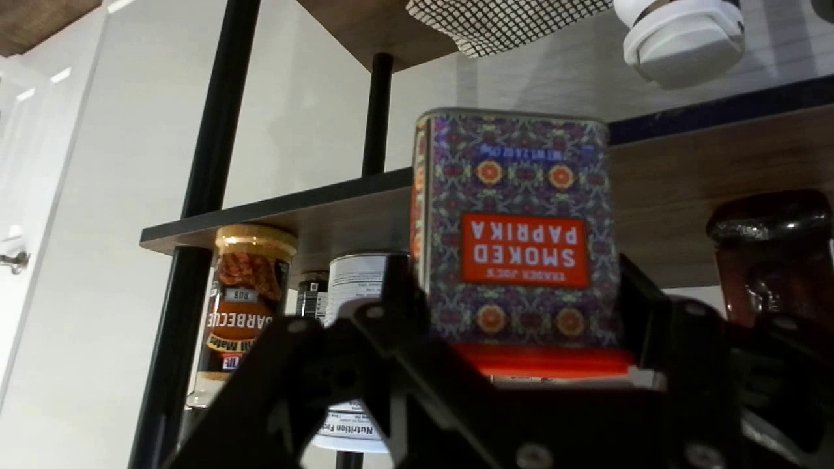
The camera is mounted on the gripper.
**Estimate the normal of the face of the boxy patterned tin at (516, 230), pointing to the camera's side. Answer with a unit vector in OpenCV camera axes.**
(0.09, -0.29, -0.95)

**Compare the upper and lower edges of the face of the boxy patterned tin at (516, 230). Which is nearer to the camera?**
lower

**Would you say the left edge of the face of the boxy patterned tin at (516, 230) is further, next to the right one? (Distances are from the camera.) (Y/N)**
N

